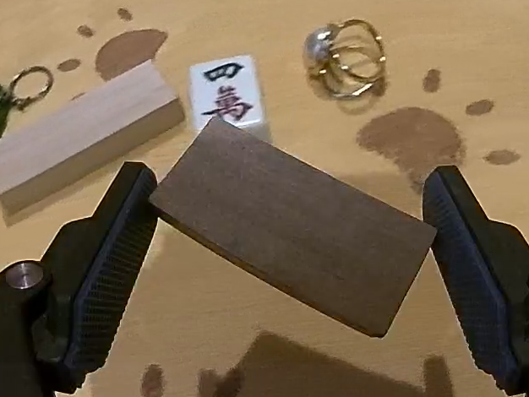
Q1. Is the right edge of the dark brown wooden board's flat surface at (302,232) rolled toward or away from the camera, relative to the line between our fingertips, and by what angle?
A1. toward by 3 degrees

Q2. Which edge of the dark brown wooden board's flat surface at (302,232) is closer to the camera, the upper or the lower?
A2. lower

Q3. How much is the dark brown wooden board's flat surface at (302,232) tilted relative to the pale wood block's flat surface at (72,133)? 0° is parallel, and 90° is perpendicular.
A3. 6 degrees

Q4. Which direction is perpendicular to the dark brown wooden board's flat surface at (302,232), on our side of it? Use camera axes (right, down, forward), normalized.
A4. [-0.07, -0.37, -0.92]

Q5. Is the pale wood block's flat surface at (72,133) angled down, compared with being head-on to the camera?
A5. no

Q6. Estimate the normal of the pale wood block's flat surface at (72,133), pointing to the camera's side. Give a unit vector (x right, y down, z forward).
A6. [-0.10, -0.46, -0.88]

